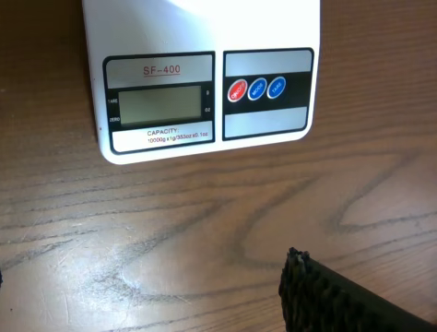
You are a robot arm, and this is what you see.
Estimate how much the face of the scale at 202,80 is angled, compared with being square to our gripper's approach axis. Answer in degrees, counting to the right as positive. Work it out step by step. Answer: Normal (right, down, forward): x=0.49, y=0.26, z=-0.83
Fingers: x=-0.21, y=-0.44, z=0.87
Result: 16
